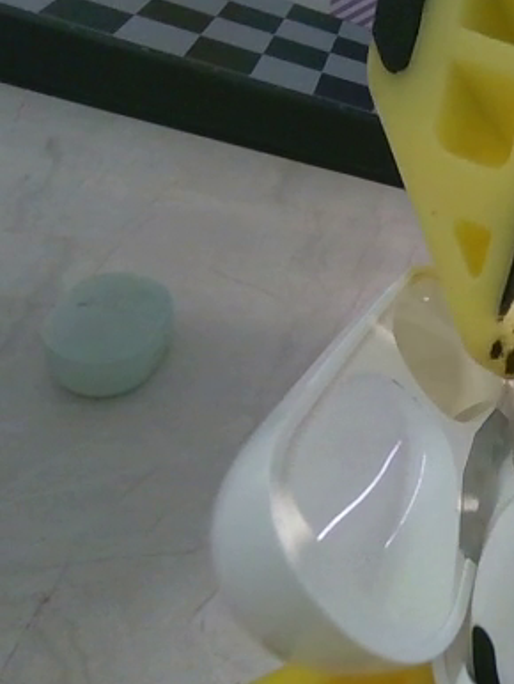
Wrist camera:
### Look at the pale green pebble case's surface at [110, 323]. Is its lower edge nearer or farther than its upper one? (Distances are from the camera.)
Nearer

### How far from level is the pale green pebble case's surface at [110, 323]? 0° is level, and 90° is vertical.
5°

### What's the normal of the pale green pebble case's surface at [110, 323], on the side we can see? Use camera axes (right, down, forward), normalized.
x=0.14, y=-0.69, z=-0.71

